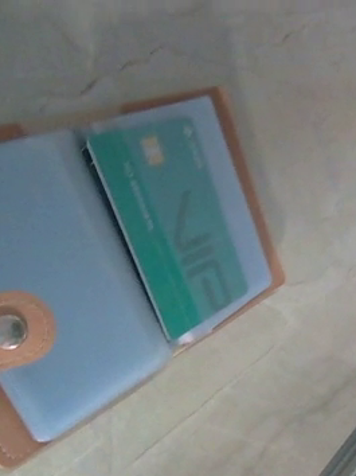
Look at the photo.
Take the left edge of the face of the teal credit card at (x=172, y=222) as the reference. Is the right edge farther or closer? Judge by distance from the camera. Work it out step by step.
Normal (right, down, forward): x=0.62, y=-0.11, z=-0.78
Result: farther

